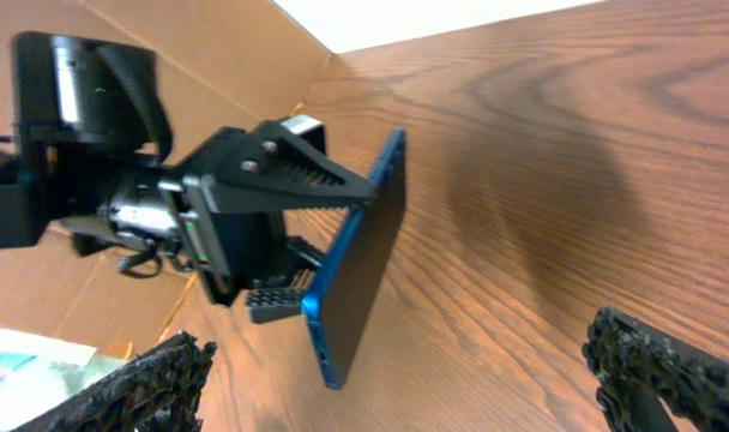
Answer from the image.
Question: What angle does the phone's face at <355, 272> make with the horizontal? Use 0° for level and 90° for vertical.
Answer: 56°

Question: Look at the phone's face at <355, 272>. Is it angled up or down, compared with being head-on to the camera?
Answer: Down

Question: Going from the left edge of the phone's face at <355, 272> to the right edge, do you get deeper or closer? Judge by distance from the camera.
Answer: Deeper

